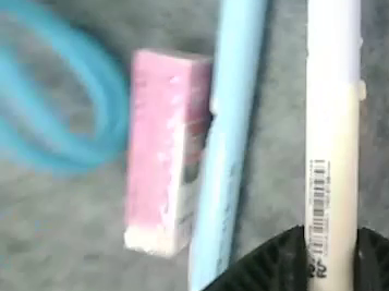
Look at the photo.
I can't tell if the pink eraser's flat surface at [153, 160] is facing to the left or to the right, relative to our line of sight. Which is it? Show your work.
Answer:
Normal (right, down, forward): (-0.28, 0.23, -0.93)
Result: left
